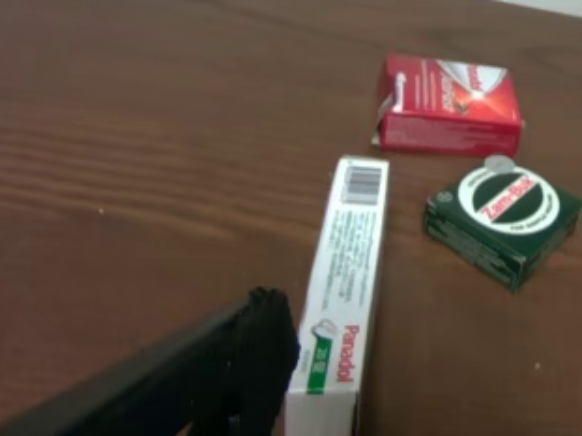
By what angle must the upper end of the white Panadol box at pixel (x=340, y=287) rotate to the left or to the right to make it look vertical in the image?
turn it left by 10°

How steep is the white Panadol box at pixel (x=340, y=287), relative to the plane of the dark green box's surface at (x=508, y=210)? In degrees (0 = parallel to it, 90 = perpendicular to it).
4°

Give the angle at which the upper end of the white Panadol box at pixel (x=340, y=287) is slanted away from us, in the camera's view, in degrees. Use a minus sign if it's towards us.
42

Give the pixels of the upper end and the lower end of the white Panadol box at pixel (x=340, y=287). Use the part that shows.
(x=362, y=157) and (x=316, y=435)

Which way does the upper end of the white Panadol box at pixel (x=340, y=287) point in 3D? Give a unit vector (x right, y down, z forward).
x=0.16, y=-0.68, z=0.71

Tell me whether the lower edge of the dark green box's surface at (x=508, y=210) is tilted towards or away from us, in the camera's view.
towards

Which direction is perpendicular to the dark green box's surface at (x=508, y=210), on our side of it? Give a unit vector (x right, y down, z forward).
x=-0.05, y=-0.68, z=-0.73

